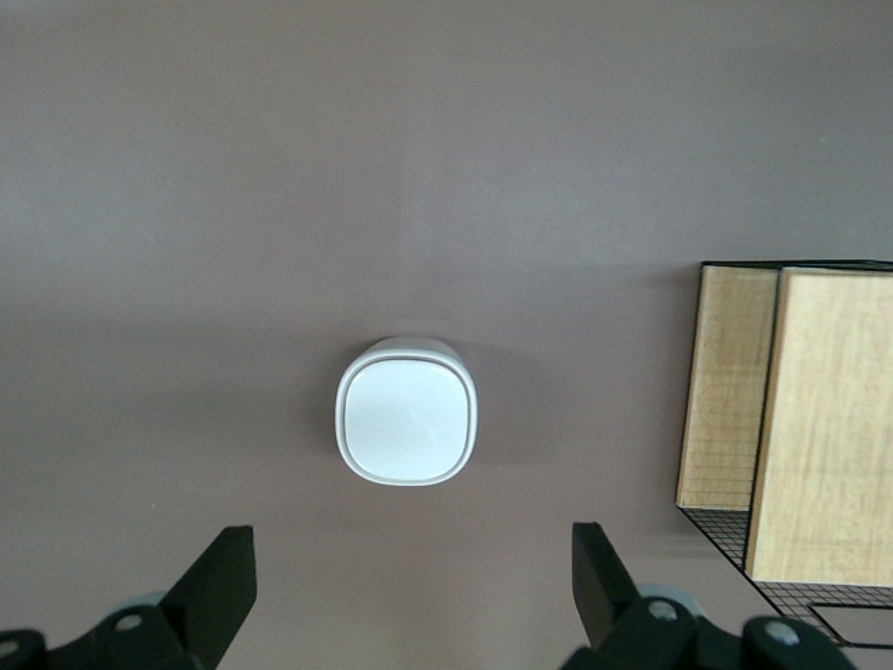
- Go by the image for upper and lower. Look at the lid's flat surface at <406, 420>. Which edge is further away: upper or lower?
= The lower edge.
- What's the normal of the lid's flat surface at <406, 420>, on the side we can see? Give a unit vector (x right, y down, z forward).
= x=-0.01, y=0.14, z=-0.99
